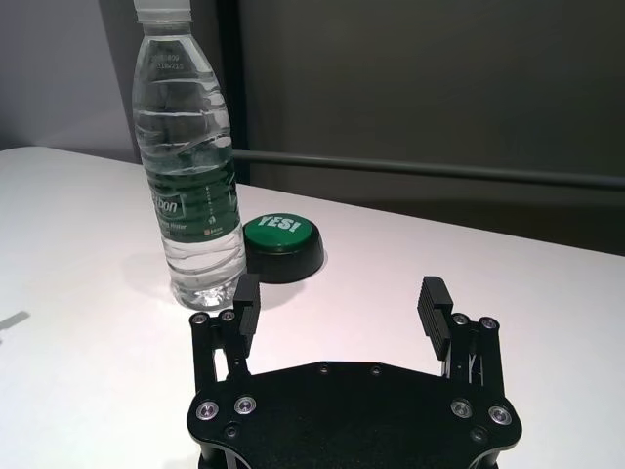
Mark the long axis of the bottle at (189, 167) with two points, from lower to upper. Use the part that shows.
(214, 310) and (160, 0)
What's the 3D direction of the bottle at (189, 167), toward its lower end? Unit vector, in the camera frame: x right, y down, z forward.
(-0.01, 0.85, 0.53)
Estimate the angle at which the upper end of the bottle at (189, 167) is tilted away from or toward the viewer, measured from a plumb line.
3 degrees toward
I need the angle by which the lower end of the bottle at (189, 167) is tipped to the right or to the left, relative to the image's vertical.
10 degrees right
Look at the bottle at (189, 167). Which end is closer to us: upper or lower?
Upper
